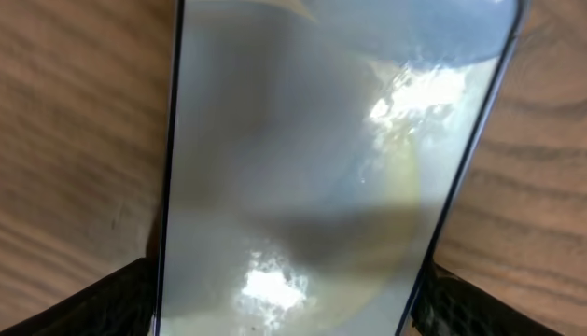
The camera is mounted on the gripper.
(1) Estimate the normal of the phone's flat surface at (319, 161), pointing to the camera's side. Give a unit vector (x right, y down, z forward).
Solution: x=0.00, y=0.28, z=-0.96
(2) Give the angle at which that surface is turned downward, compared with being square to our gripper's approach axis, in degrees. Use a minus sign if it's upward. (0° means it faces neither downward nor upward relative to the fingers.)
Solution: -10
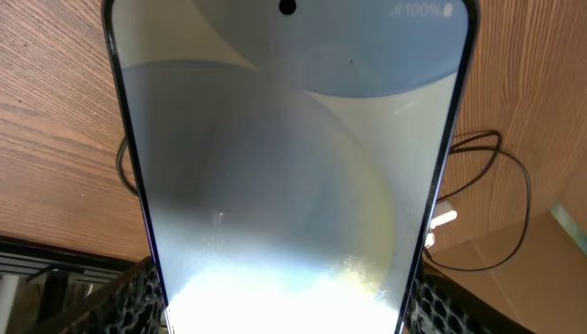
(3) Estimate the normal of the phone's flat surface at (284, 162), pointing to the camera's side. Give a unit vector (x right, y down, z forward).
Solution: x=-0.03, y=0.42, z=-0.91
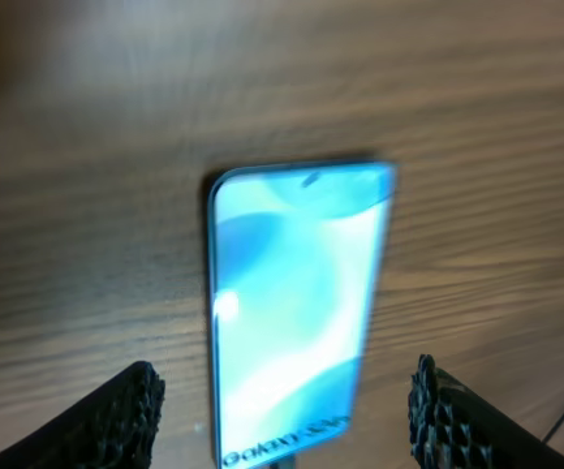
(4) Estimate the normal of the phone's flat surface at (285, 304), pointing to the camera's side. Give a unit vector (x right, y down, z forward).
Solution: x=0.40, y=0.43, z=-0.81
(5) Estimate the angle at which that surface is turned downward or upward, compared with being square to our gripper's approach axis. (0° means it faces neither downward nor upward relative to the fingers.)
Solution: Down by 2 deg
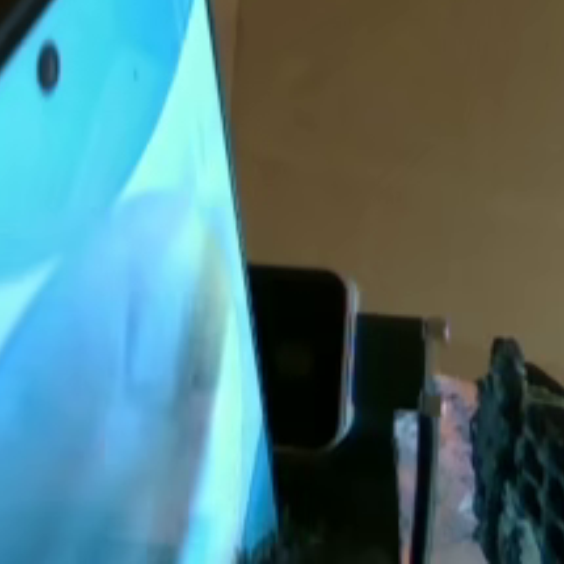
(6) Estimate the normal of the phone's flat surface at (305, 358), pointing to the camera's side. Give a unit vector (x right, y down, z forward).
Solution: x=-0.01, y=-0.14, z=-0.99
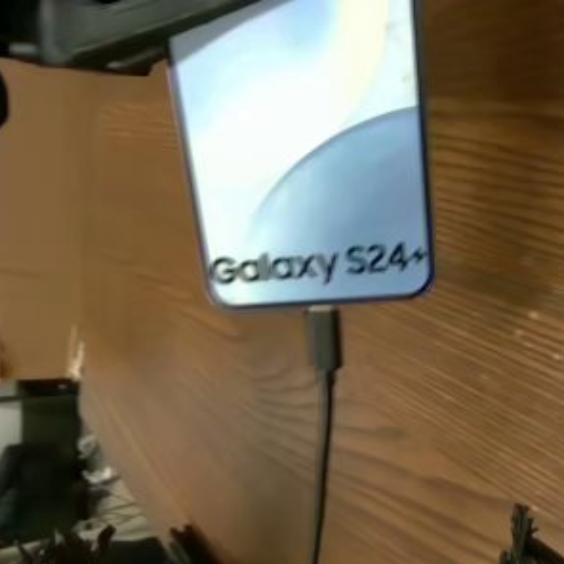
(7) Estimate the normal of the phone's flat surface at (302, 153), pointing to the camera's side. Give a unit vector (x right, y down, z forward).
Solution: x=-0.31, y=0.22, z=-0.93
